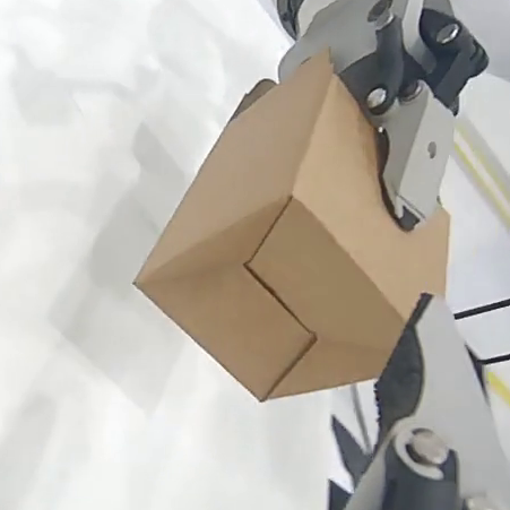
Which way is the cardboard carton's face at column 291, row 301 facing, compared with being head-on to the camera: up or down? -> Down
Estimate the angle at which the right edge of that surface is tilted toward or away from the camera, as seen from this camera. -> Toward the camera by 17 degrees
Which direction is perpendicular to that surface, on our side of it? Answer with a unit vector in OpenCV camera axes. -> x=-0.27, y=0.57, z=-0.78
